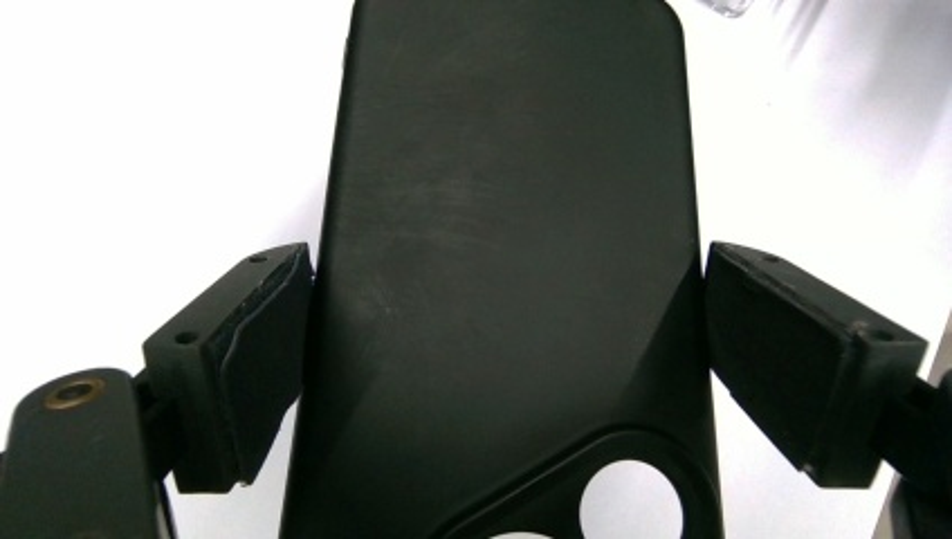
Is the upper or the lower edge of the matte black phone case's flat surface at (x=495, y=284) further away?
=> Upper.
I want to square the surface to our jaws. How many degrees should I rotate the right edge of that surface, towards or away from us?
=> Turn it towards us by 5 degrees.
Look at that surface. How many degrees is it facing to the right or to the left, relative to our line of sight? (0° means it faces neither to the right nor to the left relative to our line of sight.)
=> Right by 7 degrees.
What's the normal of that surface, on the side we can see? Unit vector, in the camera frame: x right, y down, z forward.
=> [0.08, -0.25, -0.97]
